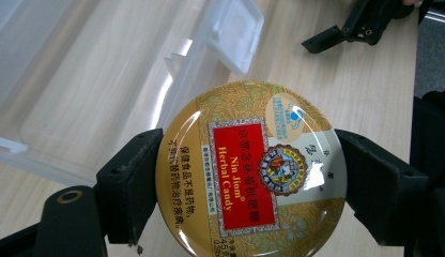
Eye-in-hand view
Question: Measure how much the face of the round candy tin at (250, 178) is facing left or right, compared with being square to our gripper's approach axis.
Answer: right by 1°

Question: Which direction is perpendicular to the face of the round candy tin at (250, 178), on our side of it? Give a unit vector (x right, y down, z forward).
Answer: (0.00, -0.12, -0.99)

